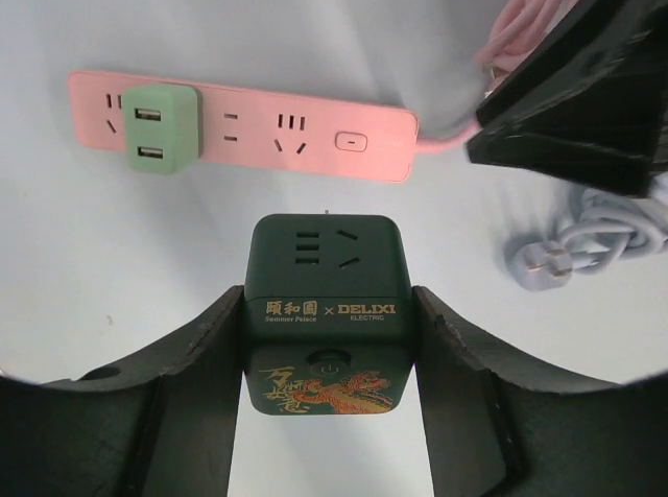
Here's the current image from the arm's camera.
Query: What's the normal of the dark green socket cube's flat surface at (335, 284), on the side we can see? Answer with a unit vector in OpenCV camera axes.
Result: x=0.04, y=-0.68, z=-0.73
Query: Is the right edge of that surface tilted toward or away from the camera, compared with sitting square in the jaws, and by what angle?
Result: 3 deg away from the camera
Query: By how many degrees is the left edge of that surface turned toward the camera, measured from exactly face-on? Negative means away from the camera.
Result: 3
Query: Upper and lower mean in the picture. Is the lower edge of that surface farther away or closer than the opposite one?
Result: Closer
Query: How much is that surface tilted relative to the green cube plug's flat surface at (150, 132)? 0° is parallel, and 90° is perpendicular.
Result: 65 deg
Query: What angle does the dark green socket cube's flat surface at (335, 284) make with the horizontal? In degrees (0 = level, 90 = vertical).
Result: 63 deg
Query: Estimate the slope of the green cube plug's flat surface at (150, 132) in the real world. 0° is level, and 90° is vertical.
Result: 2 deg
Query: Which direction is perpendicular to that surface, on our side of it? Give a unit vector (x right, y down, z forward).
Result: x=0.00, y=0.37, z=-0.93
